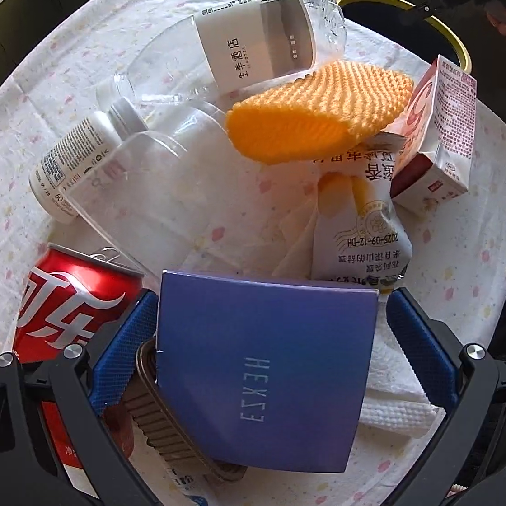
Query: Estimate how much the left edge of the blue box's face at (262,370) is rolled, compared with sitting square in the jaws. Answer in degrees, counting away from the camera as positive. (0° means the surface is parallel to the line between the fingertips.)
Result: 4
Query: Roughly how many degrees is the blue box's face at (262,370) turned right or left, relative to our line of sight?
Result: 4 degrees left
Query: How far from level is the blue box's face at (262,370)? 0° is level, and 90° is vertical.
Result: 6 degrees
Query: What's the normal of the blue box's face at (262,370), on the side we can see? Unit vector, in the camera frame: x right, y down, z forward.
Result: [-0.10, -0.11, -0.99]
